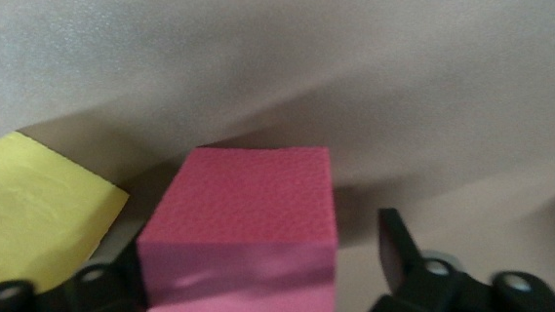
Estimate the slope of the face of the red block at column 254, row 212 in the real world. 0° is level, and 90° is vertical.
89 deg
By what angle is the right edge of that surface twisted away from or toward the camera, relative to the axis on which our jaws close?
0 deg
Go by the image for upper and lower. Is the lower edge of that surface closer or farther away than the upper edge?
Closer
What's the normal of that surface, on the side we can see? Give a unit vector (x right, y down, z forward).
x=-0.04, y=-0.87, z=-0.48
